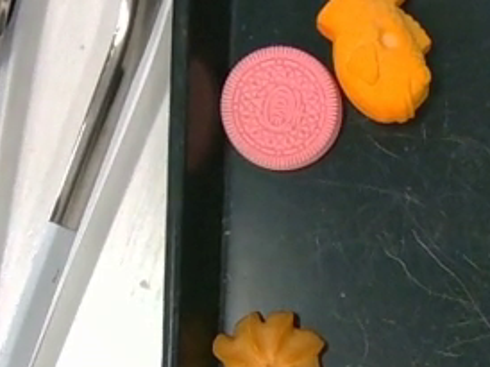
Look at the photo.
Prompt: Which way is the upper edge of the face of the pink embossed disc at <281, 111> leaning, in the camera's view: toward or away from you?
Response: Away.

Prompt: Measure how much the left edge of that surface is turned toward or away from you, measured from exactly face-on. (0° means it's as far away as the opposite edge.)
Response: 10 degrees away.

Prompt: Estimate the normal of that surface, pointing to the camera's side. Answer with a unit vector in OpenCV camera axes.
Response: [-0.21, -0.19, -0.96]

